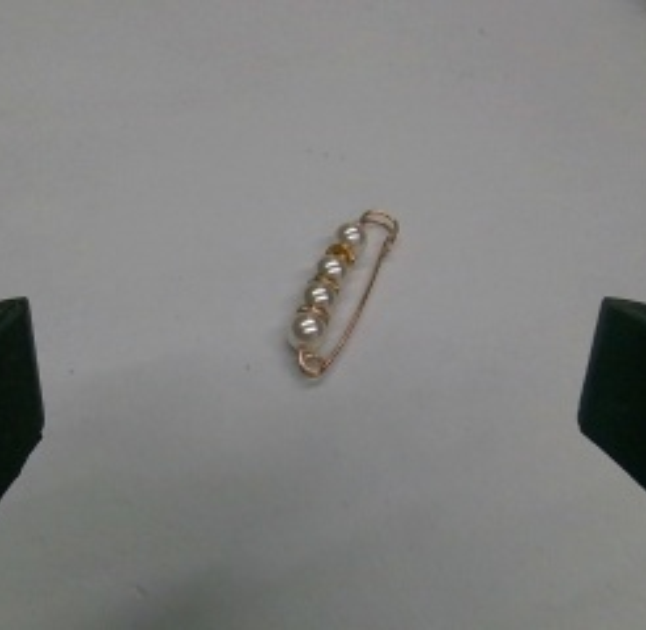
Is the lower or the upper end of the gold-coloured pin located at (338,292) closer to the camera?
lower
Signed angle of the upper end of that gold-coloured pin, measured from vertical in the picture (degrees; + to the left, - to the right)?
-26
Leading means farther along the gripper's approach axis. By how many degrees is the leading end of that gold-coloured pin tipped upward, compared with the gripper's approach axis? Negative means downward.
31
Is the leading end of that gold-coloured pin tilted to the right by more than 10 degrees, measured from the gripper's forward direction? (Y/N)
Y
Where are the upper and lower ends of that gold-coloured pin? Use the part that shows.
(379,210) and (299,371)
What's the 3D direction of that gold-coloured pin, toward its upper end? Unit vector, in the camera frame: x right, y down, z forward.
[0.34, -0.69, 0.64]
